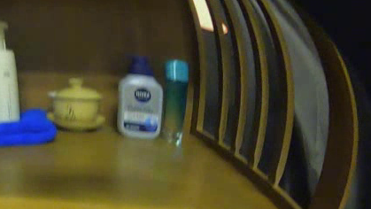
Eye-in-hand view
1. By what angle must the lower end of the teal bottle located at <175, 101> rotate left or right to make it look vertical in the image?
Turn it right by 3 degrees
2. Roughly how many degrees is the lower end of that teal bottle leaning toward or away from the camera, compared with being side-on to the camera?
Away by 8 degrees
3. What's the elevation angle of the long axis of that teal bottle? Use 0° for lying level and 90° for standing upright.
87 degrees
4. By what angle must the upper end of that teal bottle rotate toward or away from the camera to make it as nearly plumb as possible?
Turn it toward the camera by 1 degree
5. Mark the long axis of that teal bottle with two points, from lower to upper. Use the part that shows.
<171, 143> and <176, 59>
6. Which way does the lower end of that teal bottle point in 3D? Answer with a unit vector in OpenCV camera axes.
x=-0.16, y=0.98, z=0.14
